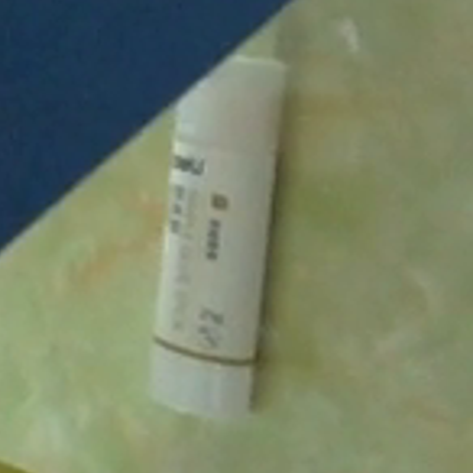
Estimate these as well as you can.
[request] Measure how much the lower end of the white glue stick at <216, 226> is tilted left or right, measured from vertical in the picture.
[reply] 5° left
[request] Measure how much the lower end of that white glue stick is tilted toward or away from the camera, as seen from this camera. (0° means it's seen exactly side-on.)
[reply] 5° away
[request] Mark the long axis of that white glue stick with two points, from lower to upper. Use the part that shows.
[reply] <200, 416> and <230, 45>
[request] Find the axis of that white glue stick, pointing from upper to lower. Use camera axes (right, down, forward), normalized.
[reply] [-0.13, 0.99, 0.10]
